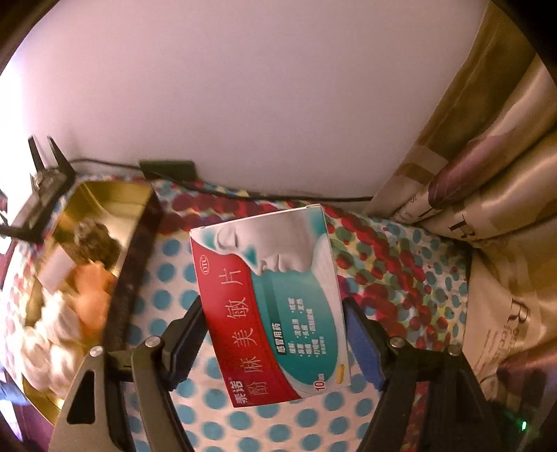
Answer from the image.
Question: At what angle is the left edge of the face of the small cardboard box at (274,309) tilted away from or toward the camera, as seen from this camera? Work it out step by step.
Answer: Normal (right, down, forward): x=-0.03, y=-0.28, z=-0.96
Result: away by 3°

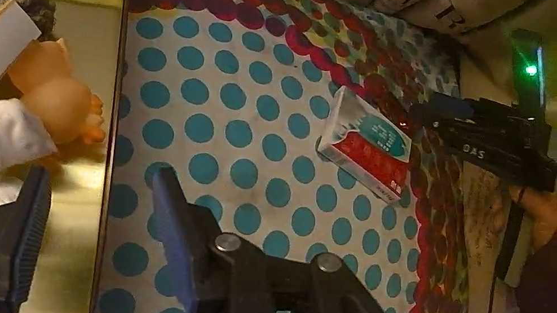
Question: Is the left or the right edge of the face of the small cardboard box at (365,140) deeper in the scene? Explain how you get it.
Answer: Normal (right, down, forward): x=0.41, y=-0.24, z=-0.88
Result: right

